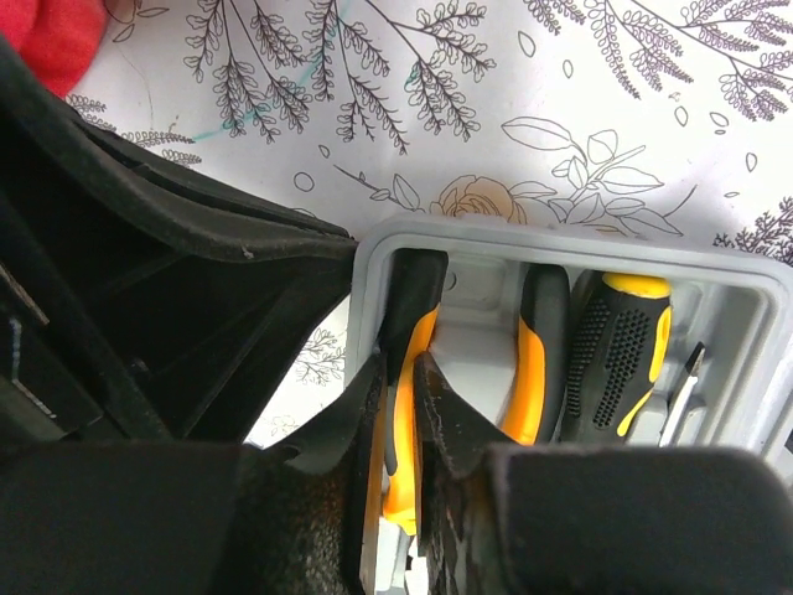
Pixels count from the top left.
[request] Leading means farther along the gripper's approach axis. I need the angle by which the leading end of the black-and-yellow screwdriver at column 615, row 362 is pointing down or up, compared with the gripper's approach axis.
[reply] Up by 65 deg
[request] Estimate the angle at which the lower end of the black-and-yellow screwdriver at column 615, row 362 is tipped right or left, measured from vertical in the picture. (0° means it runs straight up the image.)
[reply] Left by 15 deg
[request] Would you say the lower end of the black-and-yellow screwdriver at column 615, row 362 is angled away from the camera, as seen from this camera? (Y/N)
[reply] Y
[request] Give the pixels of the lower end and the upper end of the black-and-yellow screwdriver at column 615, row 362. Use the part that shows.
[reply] column 590, row 450 and column 638, row 274
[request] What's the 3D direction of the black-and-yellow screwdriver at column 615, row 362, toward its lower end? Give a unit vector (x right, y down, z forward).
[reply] [-0.05, 0.91, 0.41]
